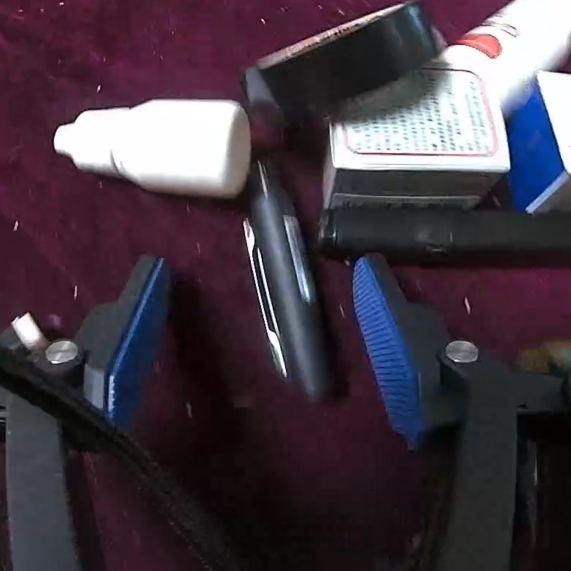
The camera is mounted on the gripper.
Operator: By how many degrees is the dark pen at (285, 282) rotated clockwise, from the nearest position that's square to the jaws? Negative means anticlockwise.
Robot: -14
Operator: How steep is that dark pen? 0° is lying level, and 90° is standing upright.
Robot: 4 deg
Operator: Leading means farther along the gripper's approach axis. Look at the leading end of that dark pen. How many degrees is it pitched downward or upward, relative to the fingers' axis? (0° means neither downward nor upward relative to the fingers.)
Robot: 50 deg up
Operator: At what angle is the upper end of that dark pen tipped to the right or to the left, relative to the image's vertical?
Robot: 12 deg left
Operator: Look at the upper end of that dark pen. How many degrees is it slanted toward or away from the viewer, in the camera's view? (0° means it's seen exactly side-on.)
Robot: 8 deg away
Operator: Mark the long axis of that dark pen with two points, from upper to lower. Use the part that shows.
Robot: (260, 161) and (311, 402)
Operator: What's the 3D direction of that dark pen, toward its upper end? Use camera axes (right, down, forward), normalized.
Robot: x=-0.21, y=-0.97, z=0.12
